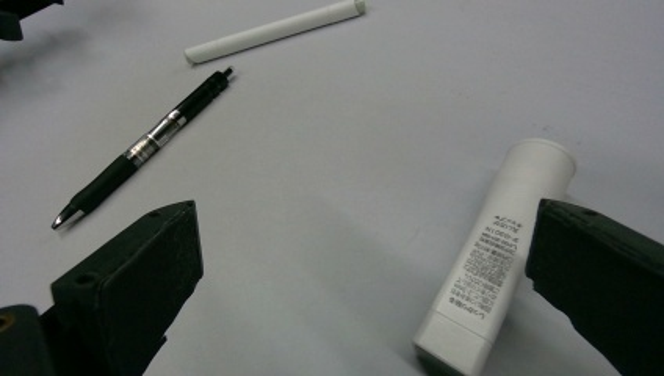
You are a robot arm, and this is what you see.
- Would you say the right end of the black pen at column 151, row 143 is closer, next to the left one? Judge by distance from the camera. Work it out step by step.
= Ends: right column 232, row 70; left column 55, row 229
Axis, left to right (right, down, forward): (0.55, -0.73, 0.40)
Result: No.
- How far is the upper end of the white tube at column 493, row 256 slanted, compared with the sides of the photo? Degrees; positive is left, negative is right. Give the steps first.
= Ends: upper column 545, row 140; lower column 441, row 371
Result: -24
